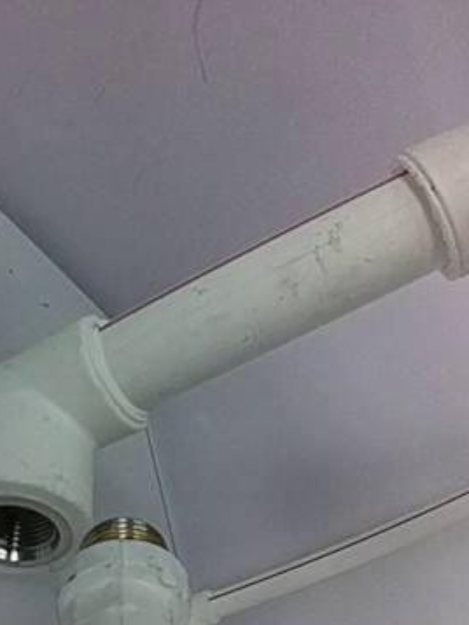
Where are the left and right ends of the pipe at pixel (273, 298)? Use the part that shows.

(113, 377) and (433, 221)

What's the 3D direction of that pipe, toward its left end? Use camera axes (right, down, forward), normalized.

x=-0.89, y=0.44, z=0.05

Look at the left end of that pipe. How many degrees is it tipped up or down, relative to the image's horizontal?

down by 26 deg

